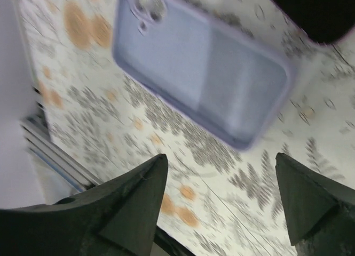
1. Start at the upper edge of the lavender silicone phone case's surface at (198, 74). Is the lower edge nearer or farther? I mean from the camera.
Farther.
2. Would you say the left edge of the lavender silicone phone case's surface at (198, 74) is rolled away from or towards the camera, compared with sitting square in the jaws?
Away from the camera.
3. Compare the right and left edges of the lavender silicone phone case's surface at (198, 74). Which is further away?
The left edge.
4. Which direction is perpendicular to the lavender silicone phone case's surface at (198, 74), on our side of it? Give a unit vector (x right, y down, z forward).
x=-0.65, y=0.37, z=-0.66
